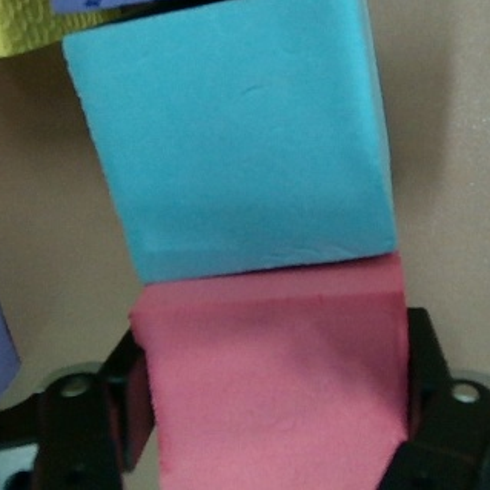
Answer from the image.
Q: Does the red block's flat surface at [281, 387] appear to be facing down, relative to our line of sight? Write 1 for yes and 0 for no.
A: 1
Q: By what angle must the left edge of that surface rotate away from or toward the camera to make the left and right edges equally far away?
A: turn it toward the camera by 8 degrees
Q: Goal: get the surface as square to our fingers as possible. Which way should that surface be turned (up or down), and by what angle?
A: turn it up by 6 degrees
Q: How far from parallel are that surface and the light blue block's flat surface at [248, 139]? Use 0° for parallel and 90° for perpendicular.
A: 8 degrees
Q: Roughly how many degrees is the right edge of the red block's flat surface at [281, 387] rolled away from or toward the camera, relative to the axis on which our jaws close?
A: toward by 3 degrees
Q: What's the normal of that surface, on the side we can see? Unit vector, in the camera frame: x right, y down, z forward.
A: [-0.17, 0.37, -0.91]
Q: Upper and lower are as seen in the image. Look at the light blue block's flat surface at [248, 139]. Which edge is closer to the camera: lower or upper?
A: upper
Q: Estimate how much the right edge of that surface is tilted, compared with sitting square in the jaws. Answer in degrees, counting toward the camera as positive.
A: 3
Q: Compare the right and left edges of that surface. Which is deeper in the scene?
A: left
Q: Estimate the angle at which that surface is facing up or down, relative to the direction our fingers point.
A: down by 14 degrees
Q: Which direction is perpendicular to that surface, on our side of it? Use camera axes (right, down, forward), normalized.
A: [-0.16, 0.50, -0.85]
